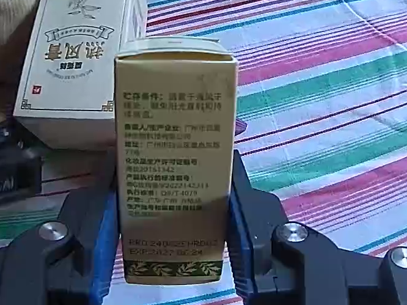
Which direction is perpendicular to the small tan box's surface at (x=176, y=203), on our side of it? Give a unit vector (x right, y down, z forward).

(0.11, 0.41, -0.91)

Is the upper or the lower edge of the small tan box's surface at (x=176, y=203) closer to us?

upper

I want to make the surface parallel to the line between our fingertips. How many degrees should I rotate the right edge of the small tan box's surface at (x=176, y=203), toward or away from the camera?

turn it toward the camera by 1 degree

